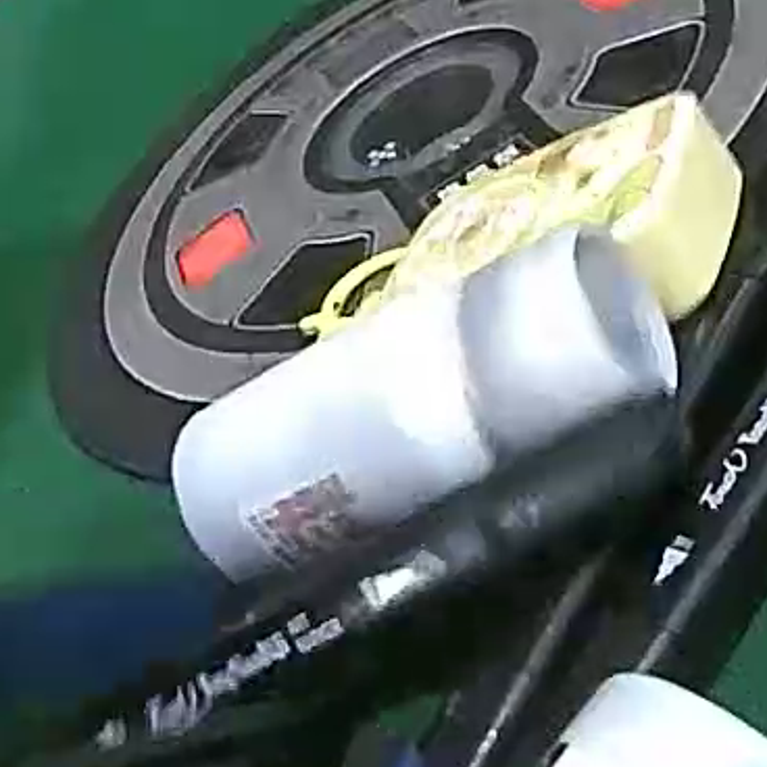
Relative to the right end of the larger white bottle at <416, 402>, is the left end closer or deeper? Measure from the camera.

deeper

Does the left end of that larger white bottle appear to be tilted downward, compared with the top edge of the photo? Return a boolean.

true

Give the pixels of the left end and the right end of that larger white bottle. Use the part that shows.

<180, 517> and <655, 290>

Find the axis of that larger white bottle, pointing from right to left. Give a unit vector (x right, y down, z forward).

(-0.81, 0.39, 0.44)

